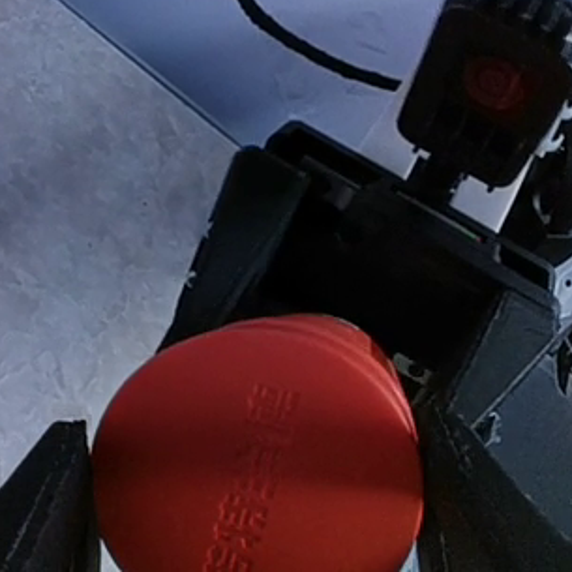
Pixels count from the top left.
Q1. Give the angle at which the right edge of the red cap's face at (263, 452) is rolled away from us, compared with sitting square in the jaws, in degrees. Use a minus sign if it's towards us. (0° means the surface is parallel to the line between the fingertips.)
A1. -6

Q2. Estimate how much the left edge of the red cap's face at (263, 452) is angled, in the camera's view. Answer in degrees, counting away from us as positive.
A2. 5

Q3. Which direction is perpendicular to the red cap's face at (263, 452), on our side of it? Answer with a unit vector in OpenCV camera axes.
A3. [-0.06, -0.13, -0.99]

